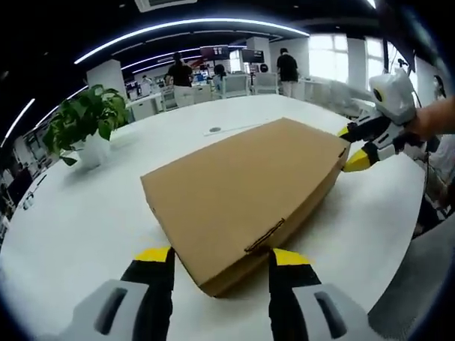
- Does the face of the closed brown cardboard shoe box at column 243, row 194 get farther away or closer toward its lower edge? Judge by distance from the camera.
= Closer
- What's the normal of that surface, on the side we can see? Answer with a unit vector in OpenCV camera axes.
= [-0.08, -0.80, -0.60]
